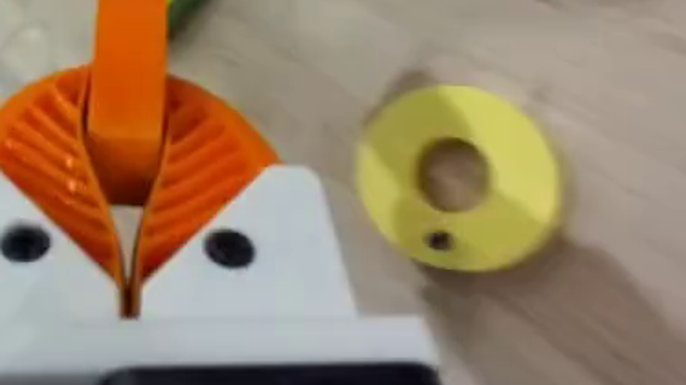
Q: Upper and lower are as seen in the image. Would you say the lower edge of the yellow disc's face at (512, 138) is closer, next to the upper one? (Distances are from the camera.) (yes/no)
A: yes
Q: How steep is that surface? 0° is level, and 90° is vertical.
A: 1 deg
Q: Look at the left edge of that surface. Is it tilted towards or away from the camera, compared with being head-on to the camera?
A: away from the camera
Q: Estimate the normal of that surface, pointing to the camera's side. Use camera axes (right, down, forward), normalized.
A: x=-0.36, y=-0.16, z=-0.92
